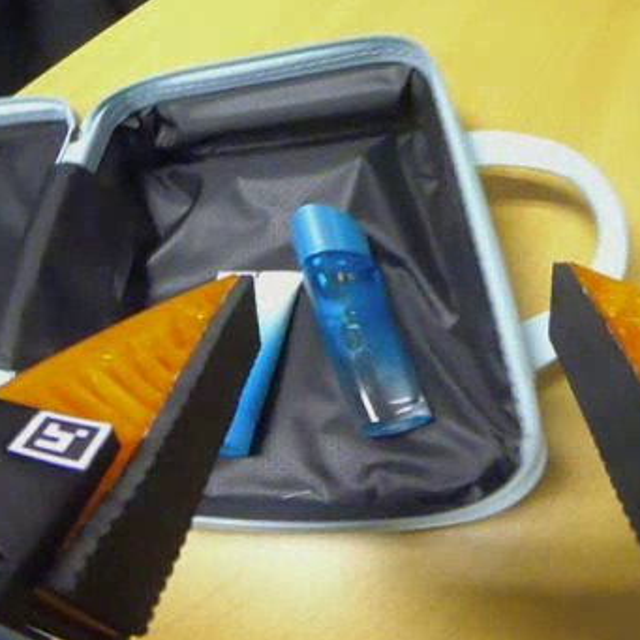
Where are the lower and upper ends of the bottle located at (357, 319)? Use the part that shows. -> (401, 432) and (316, 203)
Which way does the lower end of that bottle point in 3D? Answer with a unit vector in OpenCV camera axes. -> (0.23, 0.90, -0.36)
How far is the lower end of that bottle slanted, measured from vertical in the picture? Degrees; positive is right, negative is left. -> 20
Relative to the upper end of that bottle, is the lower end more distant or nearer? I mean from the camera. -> Nearer
